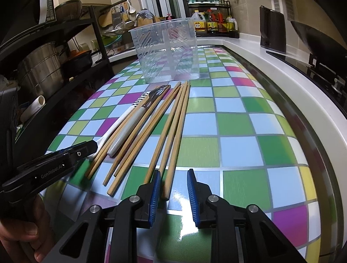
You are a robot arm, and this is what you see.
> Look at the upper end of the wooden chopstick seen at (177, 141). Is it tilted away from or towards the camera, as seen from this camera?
away
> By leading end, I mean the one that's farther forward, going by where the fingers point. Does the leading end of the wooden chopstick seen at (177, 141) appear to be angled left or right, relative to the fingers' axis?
right
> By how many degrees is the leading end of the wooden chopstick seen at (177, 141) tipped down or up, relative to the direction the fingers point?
up by 35°
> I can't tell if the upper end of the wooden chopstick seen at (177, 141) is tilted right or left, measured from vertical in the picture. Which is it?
right
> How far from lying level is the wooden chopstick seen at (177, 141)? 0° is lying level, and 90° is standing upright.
0°
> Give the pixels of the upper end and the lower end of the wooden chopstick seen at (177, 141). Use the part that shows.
(189, 82) and (164, 199)
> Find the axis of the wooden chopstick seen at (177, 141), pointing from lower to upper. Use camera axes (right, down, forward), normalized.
(0.18, -0.69, 0.70)
